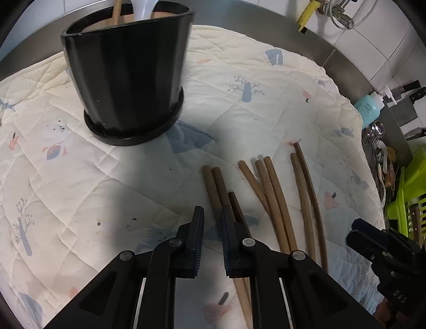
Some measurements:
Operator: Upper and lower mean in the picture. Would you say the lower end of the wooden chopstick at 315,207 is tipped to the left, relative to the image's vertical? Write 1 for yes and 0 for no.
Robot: 0
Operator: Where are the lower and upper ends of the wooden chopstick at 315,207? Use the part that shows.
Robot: 325,273 and 295,142
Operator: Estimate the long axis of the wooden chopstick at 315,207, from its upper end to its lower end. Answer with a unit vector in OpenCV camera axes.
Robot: [0.17, 0.92, -0.36]
